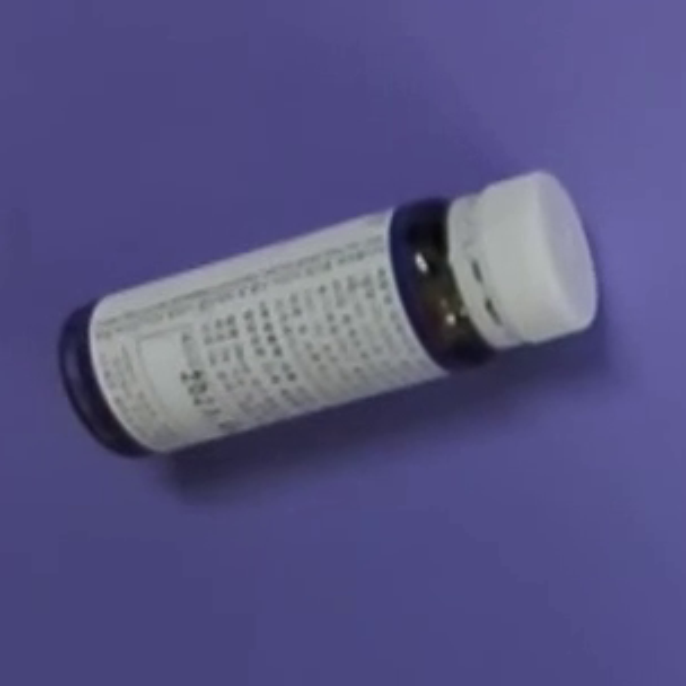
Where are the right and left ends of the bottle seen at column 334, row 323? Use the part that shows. column 586, row 242 and column 71, row 407
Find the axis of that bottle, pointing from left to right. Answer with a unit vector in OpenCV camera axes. (0.87, -0.30, -0.39)
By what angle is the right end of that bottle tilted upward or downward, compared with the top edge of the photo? 18 deg upward.
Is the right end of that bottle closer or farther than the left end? Closer.
